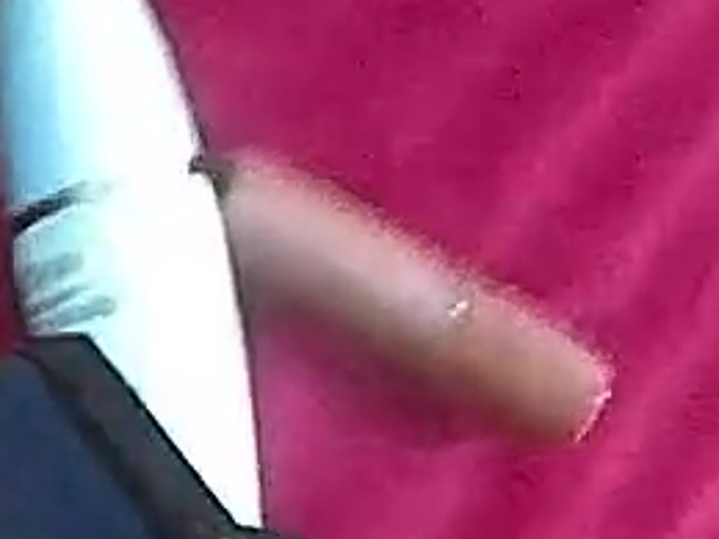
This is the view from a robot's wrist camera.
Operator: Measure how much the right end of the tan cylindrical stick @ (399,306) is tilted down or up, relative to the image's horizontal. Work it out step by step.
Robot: Ends: right (599,421); left (195,191)
Result: Down by 30°.
